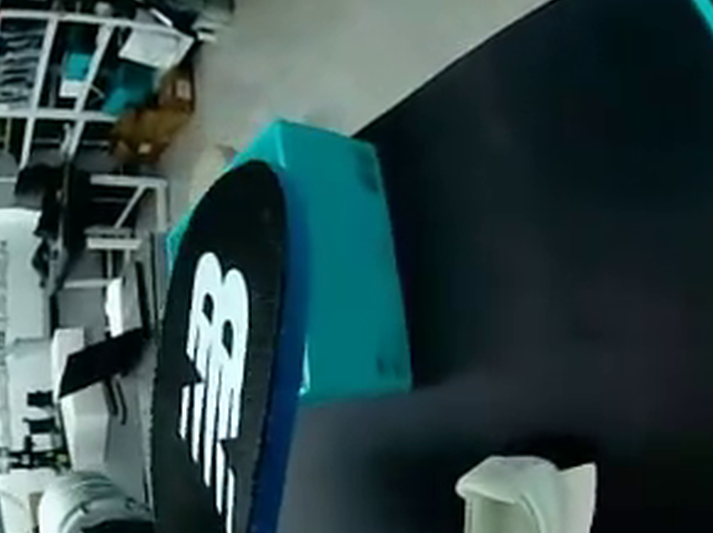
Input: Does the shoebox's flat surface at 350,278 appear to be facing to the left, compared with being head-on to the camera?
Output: no
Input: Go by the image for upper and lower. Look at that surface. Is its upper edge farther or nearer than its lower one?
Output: farther
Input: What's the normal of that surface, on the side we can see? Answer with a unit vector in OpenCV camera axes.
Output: [0.64, -0.29, -0.71]
